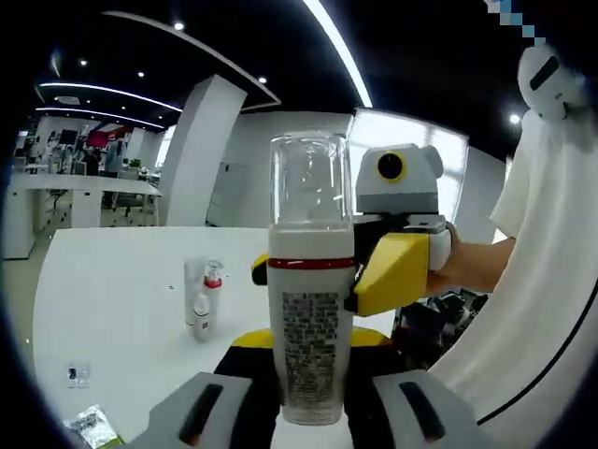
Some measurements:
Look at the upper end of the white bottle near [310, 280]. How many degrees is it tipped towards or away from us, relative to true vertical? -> Away from us by 9 deg.
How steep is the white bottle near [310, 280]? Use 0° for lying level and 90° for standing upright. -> 69 deg.
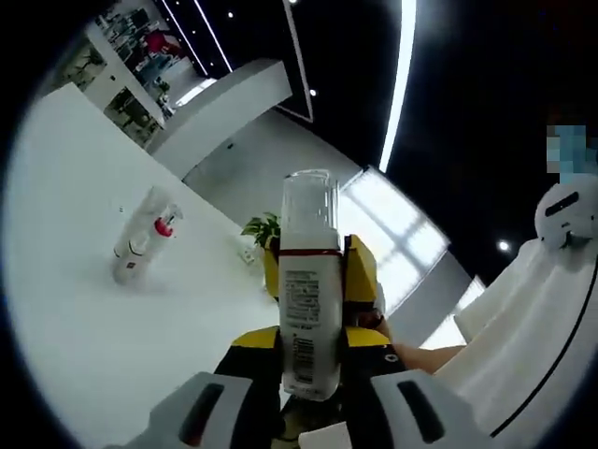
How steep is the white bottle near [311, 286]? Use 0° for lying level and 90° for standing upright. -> 42 deg.
